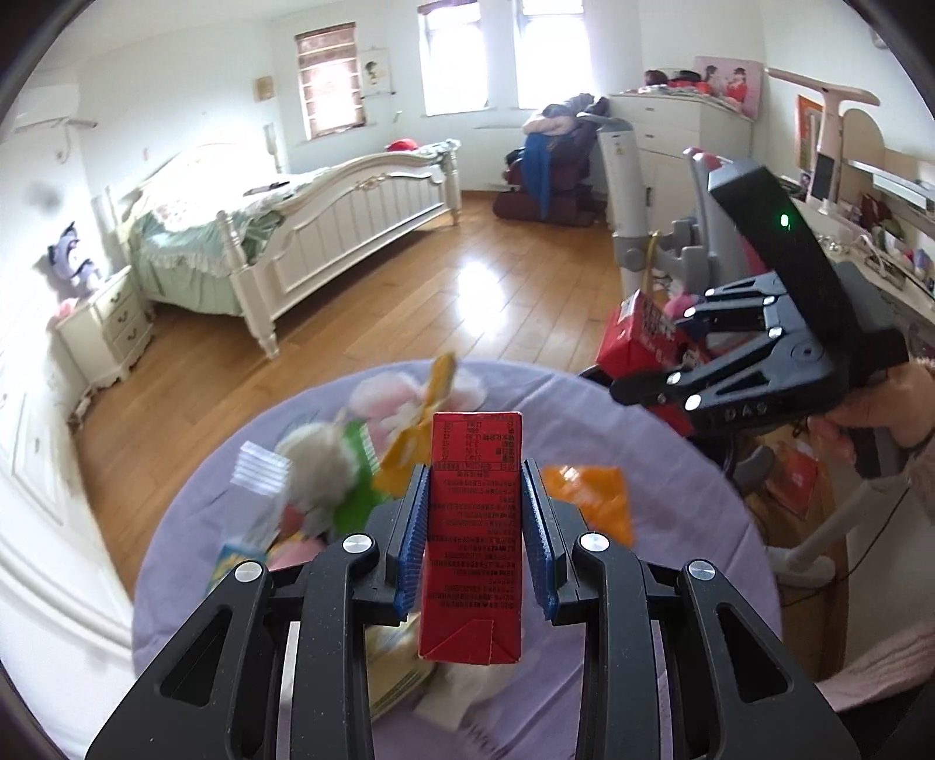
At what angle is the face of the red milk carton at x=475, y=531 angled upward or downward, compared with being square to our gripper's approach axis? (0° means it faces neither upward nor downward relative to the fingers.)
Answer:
Upward by 39 degrees.
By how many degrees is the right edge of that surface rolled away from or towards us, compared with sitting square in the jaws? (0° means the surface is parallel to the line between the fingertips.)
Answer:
Towards us by 7 degrees.
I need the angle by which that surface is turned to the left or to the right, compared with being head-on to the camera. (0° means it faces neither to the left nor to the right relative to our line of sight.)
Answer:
To the left by 5 degrees.
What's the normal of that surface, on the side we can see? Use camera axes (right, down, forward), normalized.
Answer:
(-0.11, -0.42, -0.90)
